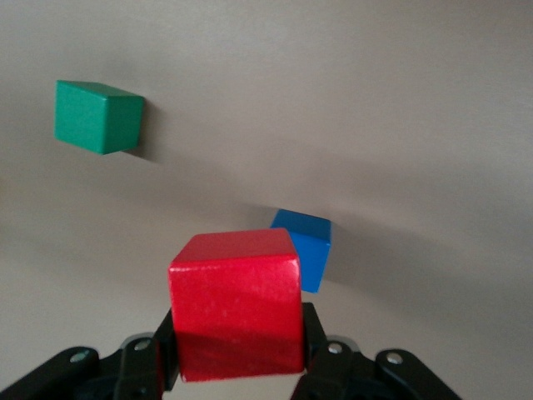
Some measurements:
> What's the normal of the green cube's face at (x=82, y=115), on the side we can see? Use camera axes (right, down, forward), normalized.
x=-0.21, y=0.29, z=-0.94
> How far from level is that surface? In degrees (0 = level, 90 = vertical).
1 degree
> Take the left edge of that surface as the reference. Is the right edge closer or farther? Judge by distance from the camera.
closer
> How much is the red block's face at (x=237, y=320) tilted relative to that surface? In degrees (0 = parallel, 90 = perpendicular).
16 degrees
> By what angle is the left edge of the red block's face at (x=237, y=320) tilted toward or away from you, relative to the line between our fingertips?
1 degree away from me
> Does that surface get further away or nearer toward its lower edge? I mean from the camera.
further away
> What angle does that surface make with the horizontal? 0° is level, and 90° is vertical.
17 degrees
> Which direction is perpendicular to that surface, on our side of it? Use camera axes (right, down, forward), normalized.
x=-0.01, y=0.10, z=-1.00
